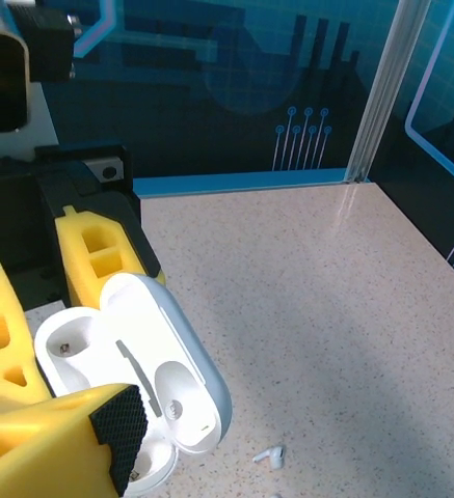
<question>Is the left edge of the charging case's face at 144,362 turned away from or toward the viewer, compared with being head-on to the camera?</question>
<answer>Away from the viewer</answer>
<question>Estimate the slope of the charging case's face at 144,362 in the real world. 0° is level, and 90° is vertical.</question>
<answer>58°</answer>
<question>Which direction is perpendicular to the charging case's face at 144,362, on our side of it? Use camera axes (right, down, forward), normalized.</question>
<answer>x=-0.53, y=0.00, z=-0.85</answer>
